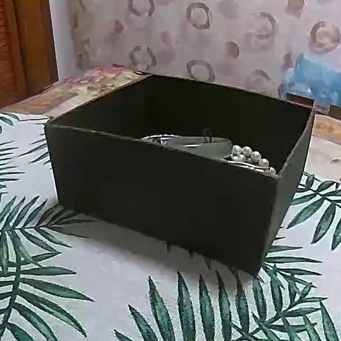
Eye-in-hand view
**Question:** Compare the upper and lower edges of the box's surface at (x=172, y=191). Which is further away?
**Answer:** Lower.

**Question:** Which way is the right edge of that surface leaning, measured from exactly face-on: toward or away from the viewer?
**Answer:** Toward.

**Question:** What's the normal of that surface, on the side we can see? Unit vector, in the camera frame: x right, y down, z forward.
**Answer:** (-0.44, 0.41, -0.80)

